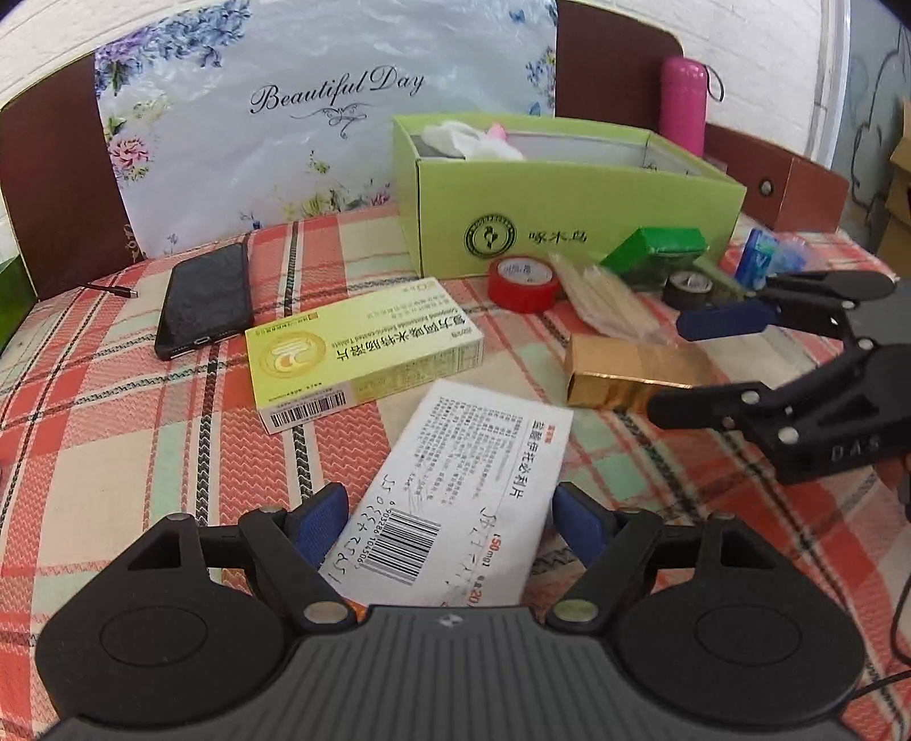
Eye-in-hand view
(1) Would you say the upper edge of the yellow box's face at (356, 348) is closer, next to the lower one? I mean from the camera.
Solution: no
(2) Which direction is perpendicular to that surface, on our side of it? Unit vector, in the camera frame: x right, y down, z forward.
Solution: [0.03, -0.71, -0.71]
